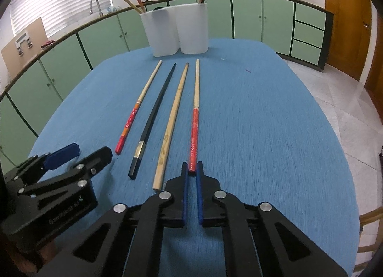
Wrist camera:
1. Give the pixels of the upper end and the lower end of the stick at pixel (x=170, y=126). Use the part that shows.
(x=187, y=63) and (x=156, y=189)
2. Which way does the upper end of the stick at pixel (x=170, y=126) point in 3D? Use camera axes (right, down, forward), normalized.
(0.09, -0.79, 0.61)
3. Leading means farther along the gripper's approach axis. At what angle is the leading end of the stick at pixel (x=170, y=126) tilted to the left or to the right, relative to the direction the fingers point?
6° right
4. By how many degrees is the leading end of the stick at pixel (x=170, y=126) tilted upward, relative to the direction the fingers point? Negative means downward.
34
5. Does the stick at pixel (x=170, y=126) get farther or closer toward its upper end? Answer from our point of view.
farther
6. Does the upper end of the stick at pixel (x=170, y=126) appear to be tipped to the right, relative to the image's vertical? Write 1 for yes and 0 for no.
1
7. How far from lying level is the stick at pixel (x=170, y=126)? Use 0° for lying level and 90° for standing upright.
1°
